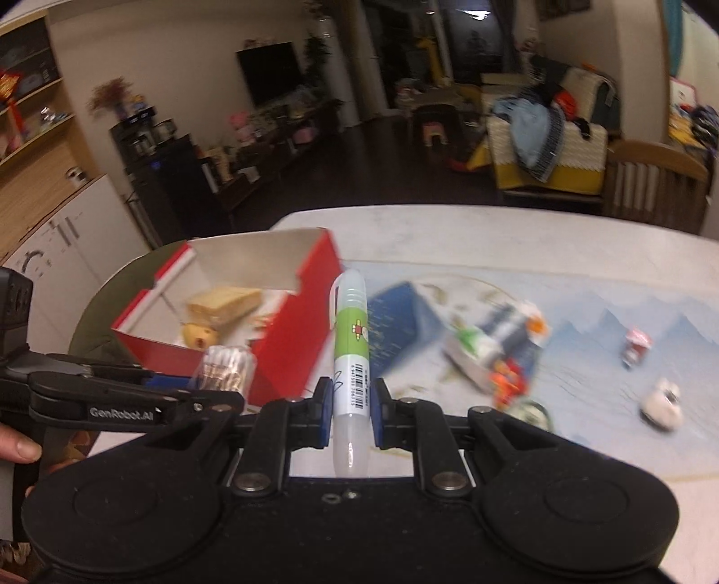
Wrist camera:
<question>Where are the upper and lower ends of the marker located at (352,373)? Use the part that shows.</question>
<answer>(352,269) and (353,476)</answer>
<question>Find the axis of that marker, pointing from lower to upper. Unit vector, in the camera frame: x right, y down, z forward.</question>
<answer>x=-0.02, y=-0.64, z=0.76</answer>
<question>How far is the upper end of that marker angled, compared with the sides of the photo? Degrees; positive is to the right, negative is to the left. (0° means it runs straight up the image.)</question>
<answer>0</answer>
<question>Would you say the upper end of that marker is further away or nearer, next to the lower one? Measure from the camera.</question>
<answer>Further away.</answer>
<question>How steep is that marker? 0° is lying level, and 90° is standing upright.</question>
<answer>1 degree.</answer>
